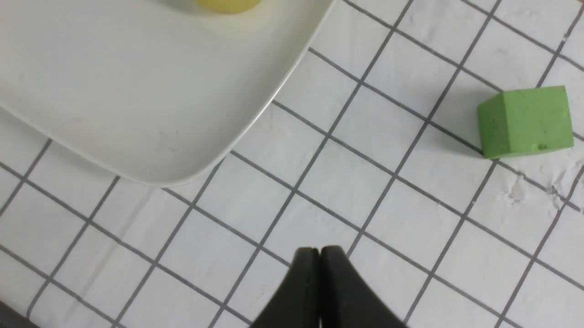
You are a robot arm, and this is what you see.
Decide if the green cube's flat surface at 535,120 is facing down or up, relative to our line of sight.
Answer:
Up.
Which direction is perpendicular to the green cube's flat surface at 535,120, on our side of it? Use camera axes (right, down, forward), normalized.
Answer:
[-0.05, -0.11, -0.99]
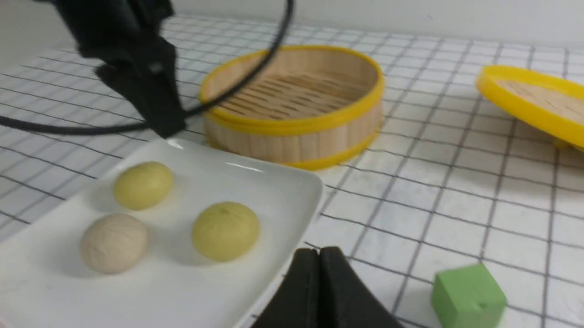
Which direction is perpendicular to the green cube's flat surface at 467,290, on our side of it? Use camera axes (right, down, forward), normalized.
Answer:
[-0.12, -0.81, -0.58]
